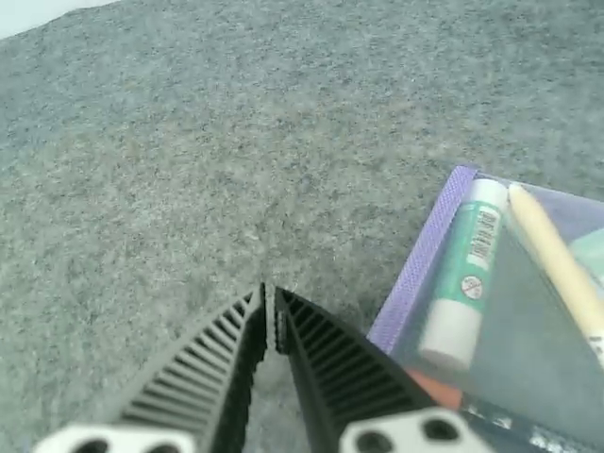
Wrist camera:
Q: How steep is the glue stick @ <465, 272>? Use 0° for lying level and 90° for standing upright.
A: 2°
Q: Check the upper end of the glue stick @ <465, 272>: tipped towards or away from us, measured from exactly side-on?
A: away
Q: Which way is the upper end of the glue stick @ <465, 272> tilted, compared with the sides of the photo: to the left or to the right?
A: right
